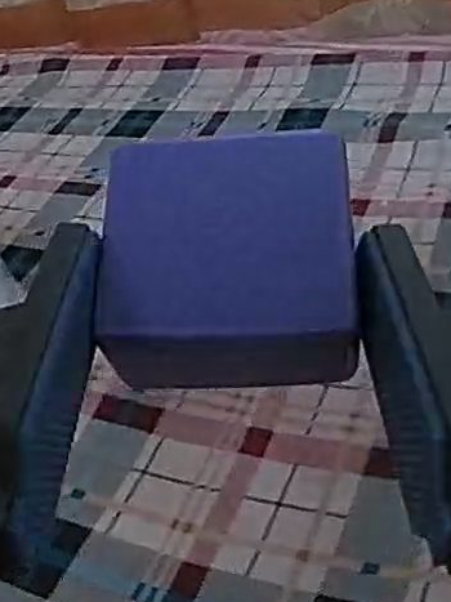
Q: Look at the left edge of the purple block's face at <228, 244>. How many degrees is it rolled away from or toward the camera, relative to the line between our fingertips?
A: Away by 8°.
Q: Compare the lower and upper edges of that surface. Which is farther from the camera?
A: Upper.
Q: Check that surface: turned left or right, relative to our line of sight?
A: Left.
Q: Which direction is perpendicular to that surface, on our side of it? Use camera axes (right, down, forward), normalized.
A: x=-0.14, y=-0.41, z=-0.90
